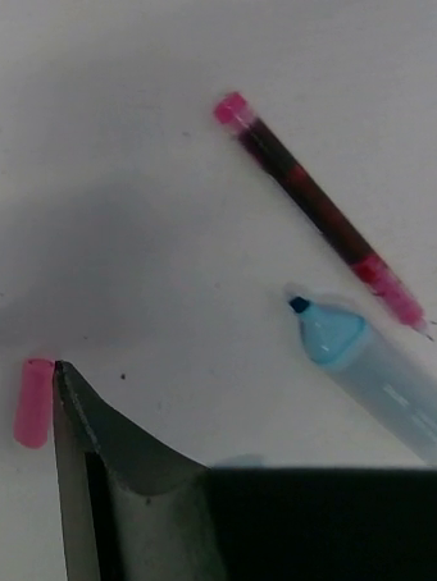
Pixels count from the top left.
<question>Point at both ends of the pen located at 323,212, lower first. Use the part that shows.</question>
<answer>433,339 and 224,98</answer>
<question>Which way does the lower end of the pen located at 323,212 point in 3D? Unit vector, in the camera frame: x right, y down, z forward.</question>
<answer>[0.61, 0.66, 0.44]</answer>
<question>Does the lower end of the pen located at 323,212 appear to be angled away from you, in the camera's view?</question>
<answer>yep</answer>
